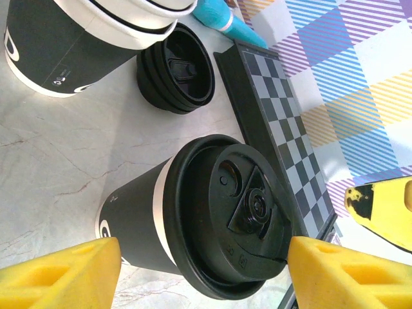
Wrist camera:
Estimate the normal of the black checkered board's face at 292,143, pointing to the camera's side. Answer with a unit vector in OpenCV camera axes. [0.73, -0.28, -0.62]
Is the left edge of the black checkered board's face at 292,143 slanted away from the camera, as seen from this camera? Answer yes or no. no
